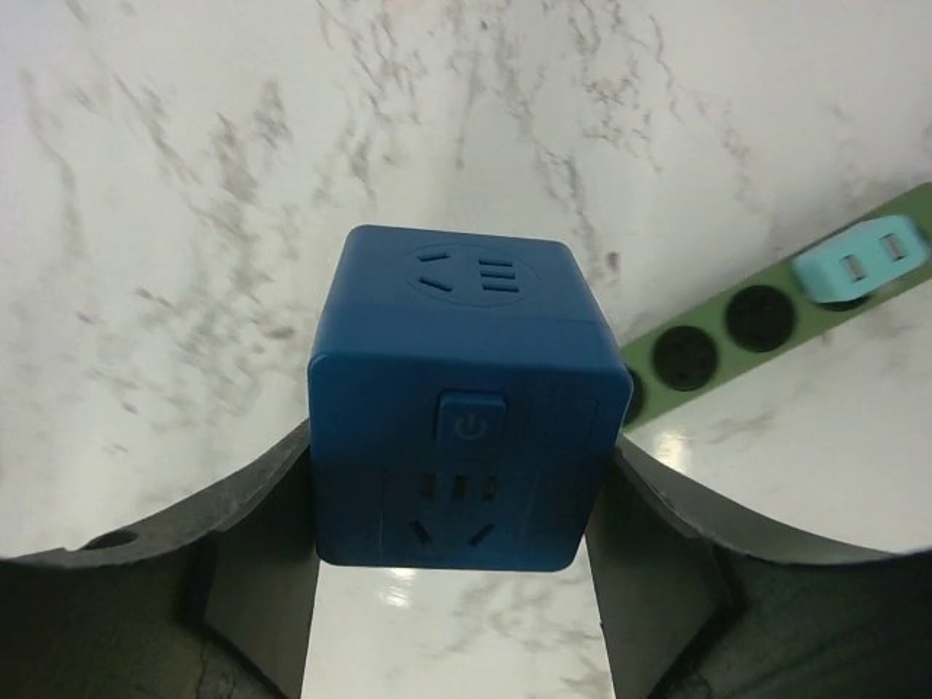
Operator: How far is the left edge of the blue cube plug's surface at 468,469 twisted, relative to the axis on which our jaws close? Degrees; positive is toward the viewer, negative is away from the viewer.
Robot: 1
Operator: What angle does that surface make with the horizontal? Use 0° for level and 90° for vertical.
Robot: 35°
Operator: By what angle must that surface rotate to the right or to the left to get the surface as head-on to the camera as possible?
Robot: turn it 2° left
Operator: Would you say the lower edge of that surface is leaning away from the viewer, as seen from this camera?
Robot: yep
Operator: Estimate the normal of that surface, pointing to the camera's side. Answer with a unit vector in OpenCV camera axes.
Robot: (0.02, 0.52, -0.85)
